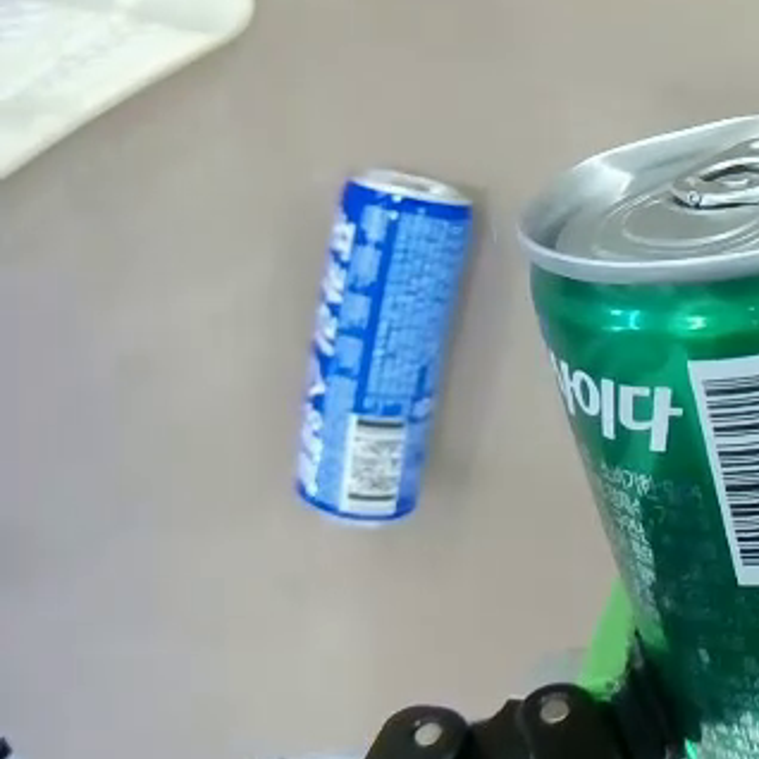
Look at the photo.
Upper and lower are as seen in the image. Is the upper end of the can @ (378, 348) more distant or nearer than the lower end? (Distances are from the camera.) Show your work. Ends: upper (410, 175); lower (355, 522)
Axis, lower to upper (right, down, forward): x=0.15, y=-0.94, z=-0.30
Result: Nearer
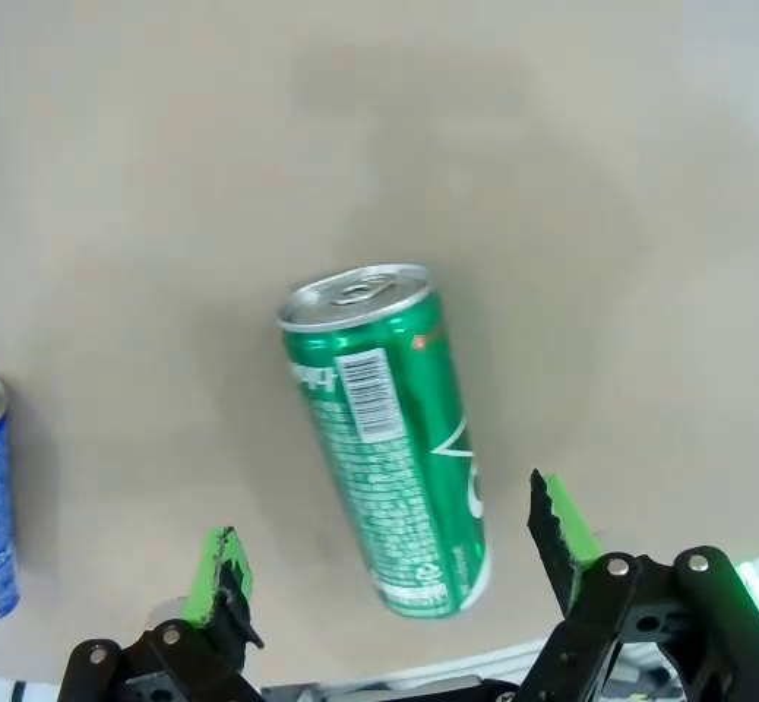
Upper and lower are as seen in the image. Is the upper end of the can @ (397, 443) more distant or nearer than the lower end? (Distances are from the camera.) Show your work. Ends: upper (349, 270); lower (444, 616)
Axis, lower to upper (right, down, forward): x=-0.24, y=-0.90, z=-0.37
Result: Nearer
